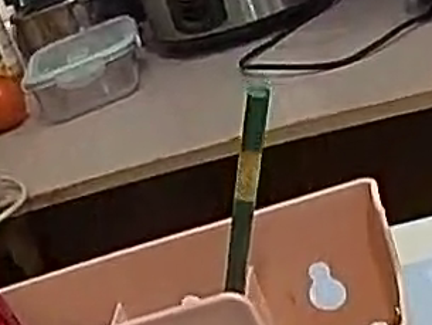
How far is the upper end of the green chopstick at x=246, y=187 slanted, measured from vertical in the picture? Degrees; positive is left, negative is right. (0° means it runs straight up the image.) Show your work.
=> Ends: upper x=259, y=82; lower x=234, y=291
Result: -7
